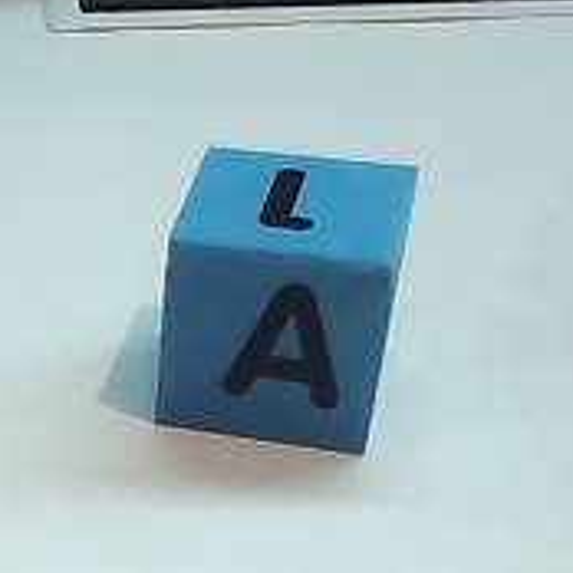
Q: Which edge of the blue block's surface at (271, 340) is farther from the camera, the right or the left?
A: The left edge
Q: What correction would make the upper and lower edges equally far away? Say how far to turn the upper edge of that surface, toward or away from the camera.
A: Turn it away from the camera by 31 degrees
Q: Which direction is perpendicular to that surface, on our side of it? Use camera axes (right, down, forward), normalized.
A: x=-0.13, y=0.47, z=-0.87
